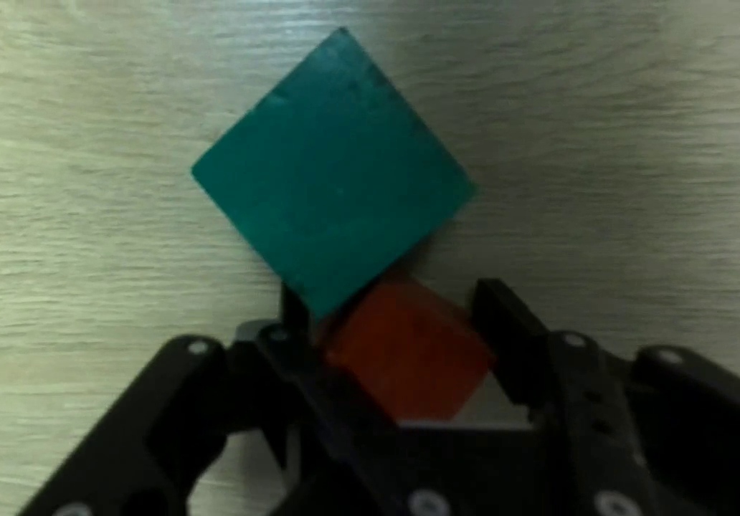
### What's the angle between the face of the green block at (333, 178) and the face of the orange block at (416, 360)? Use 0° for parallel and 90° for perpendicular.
10°

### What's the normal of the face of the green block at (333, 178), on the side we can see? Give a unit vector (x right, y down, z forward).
[0.06, 0.16, -0.99]

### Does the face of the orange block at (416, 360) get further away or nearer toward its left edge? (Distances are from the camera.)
nearer

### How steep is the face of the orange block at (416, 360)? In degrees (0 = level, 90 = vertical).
11°

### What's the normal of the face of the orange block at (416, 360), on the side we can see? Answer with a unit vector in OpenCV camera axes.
[0.14, 0.01, -0.99]

